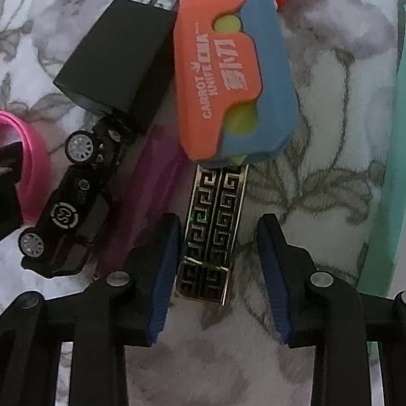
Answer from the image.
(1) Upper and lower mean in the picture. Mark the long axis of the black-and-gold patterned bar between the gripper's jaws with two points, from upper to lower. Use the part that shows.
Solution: [221, 161] and [200, 302]
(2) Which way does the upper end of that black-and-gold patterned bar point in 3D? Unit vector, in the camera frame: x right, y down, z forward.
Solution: x=0.15, y=-0.99, z=-0.01
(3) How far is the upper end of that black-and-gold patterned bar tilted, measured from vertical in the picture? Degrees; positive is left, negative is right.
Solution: -9
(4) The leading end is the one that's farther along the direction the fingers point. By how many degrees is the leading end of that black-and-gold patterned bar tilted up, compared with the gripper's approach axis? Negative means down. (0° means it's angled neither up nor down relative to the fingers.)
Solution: 64
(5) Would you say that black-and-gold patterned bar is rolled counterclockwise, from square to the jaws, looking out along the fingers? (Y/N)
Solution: N
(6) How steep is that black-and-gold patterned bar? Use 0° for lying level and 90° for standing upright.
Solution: 1°.
